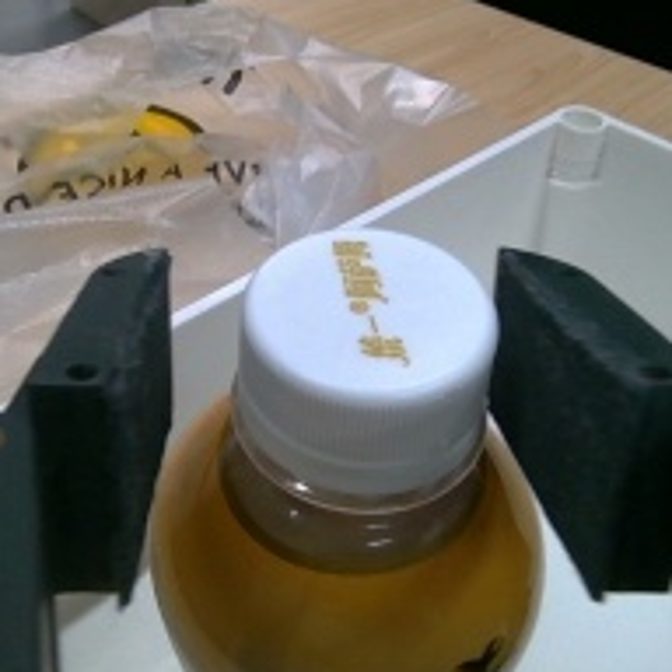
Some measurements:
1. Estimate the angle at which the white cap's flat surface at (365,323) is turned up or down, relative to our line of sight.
46° up
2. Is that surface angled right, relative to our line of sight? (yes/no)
Yes
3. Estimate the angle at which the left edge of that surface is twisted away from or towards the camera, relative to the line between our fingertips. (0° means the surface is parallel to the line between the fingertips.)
1° towards the camera
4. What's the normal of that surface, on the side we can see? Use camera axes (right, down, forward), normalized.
[0.10, -0.70, -0.71]
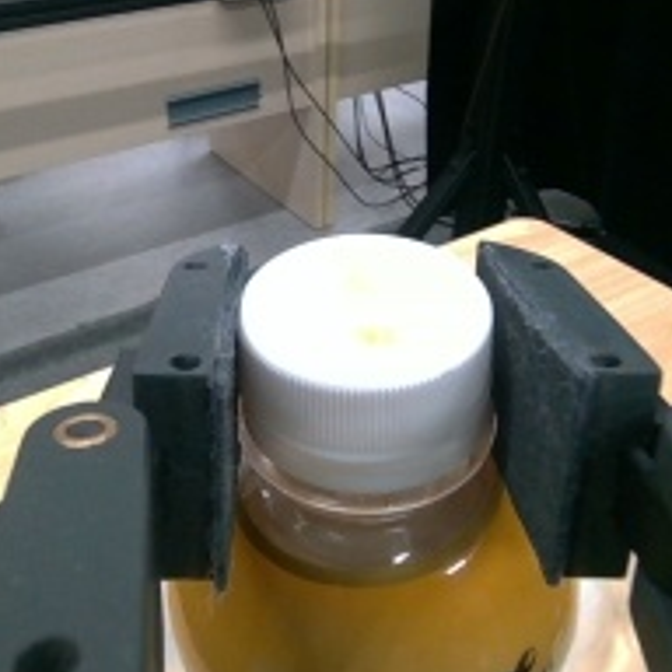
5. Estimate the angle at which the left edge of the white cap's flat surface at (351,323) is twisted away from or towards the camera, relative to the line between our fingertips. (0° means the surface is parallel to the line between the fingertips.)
1° away from the camera
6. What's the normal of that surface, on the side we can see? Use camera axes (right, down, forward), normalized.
[0.02, -0.77, -0.64]
